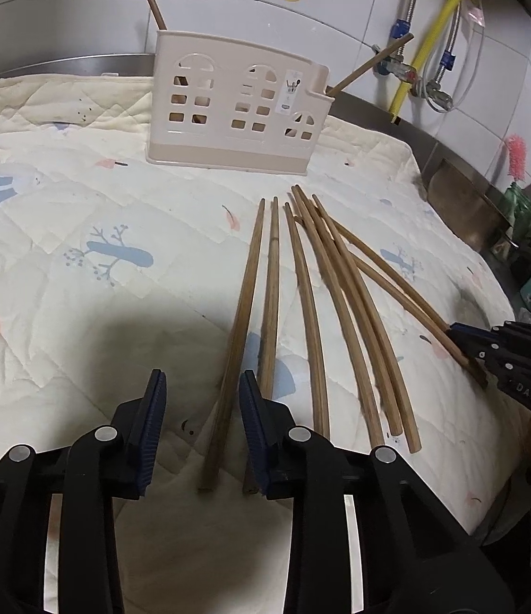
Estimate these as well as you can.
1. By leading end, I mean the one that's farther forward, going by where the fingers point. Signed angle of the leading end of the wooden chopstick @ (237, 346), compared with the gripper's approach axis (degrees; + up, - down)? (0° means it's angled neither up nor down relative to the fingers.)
35
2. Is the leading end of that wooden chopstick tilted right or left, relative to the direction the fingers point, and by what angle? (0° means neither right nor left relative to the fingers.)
16° right
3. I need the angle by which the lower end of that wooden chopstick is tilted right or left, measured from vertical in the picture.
11° left
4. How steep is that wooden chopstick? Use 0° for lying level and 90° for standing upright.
0°
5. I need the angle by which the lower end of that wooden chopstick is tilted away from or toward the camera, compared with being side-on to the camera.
44° toward the camera
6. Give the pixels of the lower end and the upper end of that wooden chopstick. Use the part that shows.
(205, 491) and (262, 198)
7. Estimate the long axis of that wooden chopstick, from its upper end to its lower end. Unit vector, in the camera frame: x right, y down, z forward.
x=-0.09, y=0.75, z=-0.66
